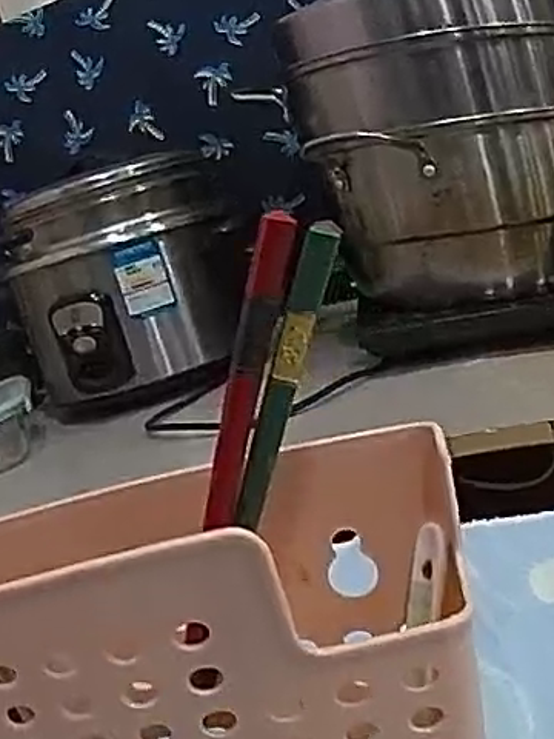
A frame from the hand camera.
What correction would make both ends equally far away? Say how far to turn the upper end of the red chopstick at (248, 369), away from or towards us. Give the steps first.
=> Ends: upper (283, 210); lower (215, 531)
Axis, lower to upper (right, down, forward): [0.20, -0.95, -0.25]
Result: turn it 15° away from us
